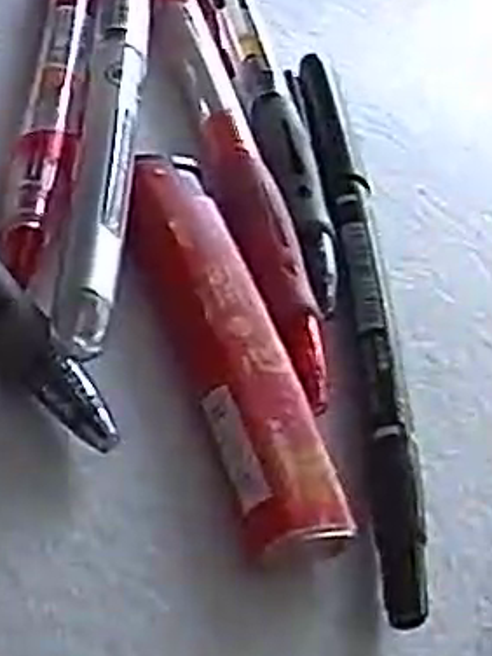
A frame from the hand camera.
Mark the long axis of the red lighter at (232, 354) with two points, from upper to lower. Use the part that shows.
(139, 158) and (308, 556)
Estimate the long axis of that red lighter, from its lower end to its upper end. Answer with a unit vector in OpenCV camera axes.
[-0.36, -0.79, 0.50]
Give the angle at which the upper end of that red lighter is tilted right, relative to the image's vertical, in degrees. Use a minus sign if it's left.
-23
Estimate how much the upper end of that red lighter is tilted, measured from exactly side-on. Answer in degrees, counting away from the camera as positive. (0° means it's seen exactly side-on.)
30
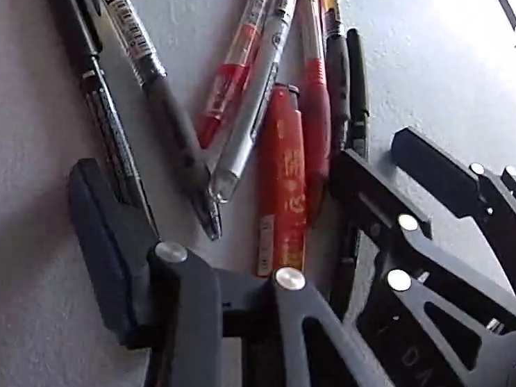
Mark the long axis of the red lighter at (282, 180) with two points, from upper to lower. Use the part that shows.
(276, 84) and (278, 277)
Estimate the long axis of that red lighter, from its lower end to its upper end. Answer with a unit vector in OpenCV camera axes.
[-0.03, -0.97, 0.23]
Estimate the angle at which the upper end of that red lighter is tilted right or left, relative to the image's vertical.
1 degree left
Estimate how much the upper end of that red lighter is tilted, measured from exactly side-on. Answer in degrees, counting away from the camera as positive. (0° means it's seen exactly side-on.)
16
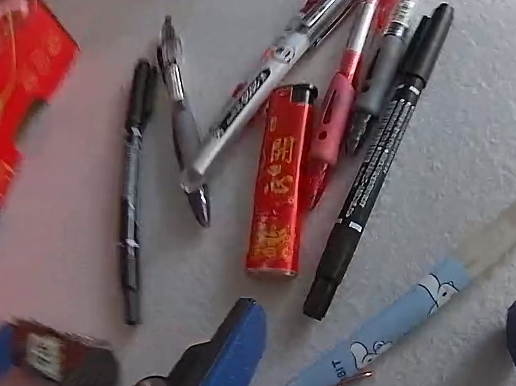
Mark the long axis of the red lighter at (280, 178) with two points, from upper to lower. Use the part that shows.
(293, 81) and (271, 275)
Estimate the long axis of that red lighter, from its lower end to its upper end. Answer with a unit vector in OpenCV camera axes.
[0.12, -0.93, 0.36]
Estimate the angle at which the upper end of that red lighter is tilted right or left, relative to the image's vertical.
6 degrees right
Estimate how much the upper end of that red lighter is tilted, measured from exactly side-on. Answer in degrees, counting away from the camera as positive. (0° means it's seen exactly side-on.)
25
